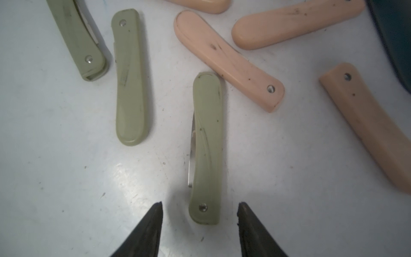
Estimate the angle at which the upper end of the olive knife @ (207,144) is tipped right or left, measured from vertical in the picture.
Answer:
3 degrees right.
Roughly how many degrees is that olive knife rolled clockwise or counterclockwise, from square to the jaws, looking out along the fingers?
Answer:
3 degrees clockwise.
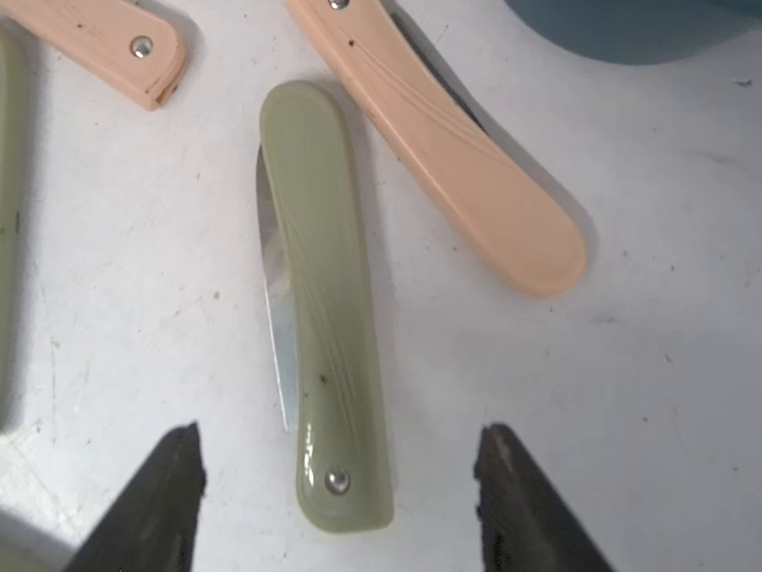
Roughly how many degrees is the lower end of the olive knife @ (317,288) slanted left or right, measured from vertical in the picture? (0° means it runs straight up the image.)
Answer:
8 degrees right.
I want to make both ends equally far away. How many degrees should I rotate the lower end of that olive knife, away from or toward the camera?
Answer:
Turn it 2 degrees toward the camera.
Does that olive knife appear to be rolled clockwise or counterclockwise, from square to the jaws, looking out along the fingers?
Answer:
Counterclockwise.
